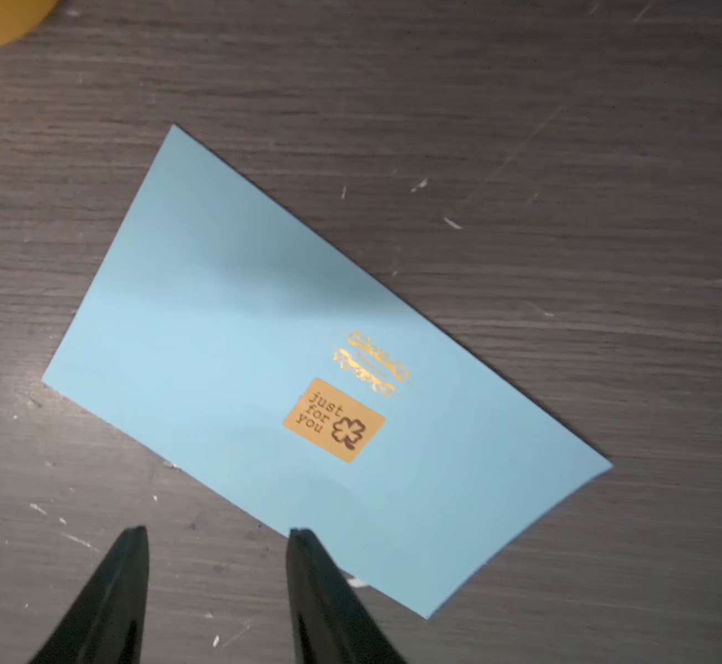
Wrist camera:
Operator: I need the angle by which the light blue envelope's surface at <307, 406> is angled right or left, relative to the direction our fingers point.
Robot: 4° left
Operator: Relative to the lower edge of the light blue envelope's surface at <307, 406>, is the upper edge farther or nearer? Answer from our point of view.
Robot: nearer
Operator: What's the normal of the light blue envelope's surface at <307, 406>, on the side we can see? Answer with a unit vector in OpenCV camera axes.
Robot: x=0.24, y=0.35, z=-0.91
